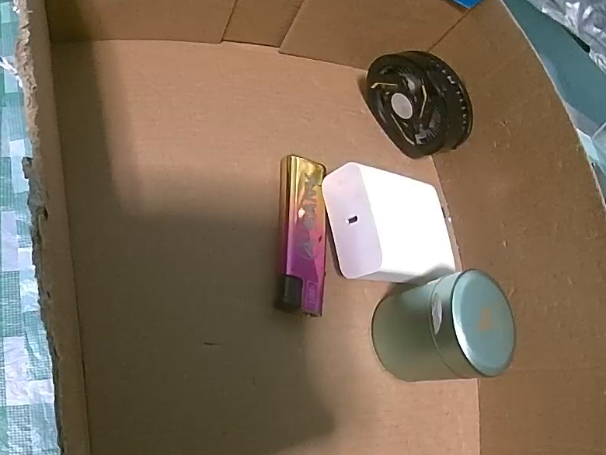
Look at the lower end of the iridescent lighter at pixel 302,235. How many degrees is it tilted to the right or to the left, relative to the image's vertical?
0°
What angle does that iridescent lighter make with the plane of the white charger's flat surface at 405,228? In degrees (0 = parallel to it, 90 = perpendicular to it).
1°
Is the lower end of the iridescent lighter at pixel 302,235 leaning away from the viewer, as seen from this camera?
No
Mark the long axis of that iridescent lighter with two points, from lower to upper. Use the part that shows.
300,314 and 301,156
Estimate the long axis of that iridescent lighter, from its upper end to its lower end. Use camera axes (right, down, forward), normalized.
(-0.04, 0.89, -0.45)
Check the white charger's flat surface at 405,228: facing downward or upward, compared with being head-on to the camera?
Upward
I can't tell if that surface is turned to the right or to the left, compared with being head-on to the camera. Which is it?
To the right
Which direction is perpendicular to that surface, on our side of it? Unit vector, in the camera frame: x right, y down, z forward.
(0.52, -0.34, -0.78)
